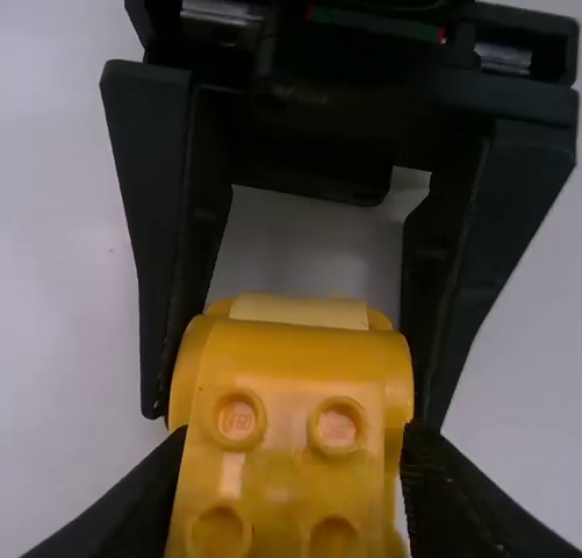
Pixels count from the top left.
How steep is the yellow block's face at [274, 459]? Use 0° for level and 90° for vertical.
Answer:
3°
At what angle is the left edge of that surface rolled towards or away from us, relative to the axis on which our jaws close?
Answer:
towards by 4°
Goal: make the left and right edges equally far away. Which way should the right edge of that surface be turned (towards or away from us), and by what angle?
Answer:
turn it towards us by 1°
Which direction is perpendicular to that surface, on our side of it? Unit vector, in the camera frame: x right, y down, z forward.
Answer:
[0.05, -0.42, -0.91]
